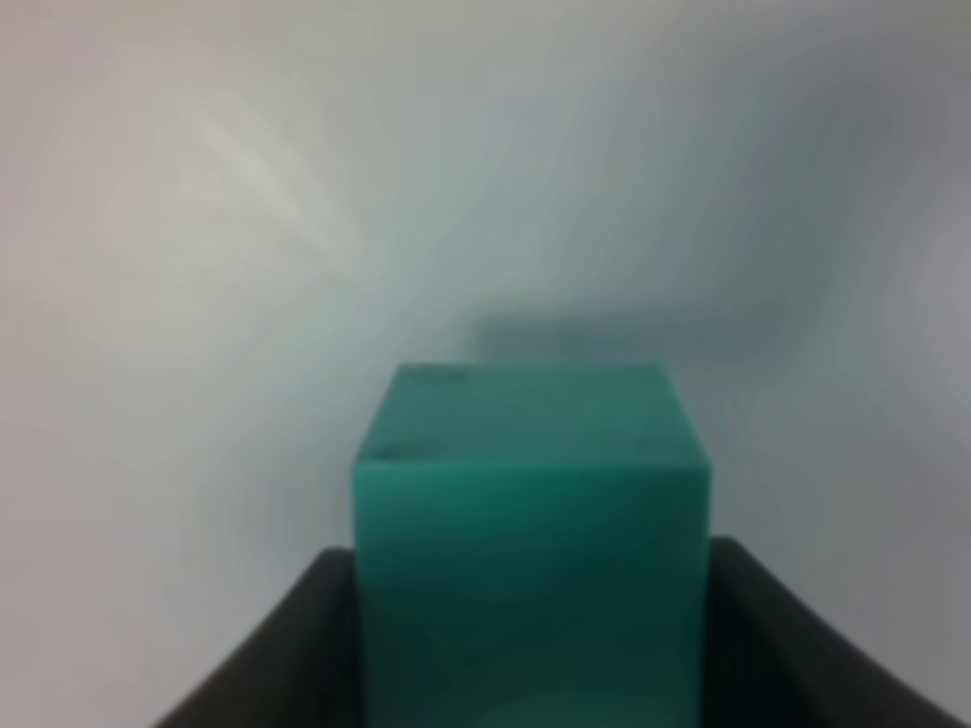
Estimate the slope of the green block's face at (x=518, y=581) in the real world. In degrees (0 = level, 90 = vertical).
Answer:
3°
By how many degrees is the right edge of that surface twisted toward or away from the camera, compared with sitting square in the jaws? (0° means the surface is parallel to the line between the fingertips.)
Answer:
1° toward the camera
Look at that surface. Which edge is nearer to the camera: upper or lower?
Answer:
the upper edge
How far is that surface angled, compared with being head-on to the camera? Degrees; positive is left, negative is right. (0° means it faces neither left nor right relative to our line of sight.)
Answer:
-3
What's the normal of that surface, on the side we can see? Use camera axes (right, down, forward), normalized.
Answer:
[0.01, 0.22, -0.98]
